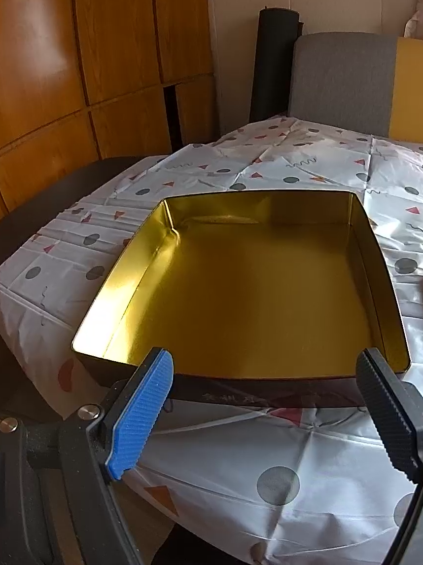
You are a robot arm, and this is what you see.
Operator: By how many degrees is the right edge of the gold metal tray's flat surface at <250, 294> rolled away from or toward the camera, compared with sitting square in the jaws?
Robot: toward the camera by 4°
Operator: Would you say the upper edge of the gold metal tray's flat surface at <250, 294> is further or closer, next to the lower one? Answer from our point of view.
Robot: further
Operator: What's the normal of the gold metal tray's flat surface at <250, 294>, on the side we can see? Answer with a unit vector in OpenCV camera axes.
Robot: (-0.17, -0.72, -0.67)
